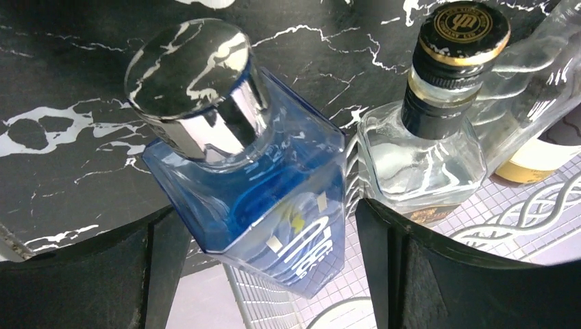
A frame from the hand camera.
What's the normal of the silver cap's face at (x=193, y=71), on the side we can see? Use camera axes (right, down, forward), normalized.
(-0.18, -0.42, -0.89)
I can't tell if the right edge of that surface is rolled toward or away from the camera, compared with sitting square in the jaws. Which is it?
toward
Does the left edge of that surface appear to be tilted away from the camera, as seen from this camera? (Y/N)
Y
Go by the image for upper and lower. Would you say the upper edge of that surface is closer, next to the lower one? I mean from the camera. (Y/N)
N
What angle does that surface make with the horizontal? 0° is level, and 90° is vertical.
89 degrees
